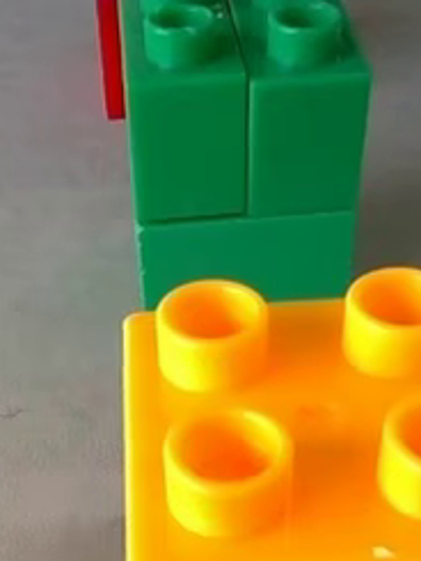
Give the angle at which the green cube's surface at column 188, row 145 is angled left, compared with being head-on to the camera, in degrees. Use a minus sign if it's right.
-5
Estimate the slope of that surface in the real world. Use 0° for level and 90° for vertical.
90°
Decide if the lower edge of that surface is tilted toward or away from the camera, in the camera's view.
away from the camera
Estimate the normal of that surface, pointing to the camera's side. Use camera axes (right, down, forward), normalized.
[0.10, 0.57, -0.82]
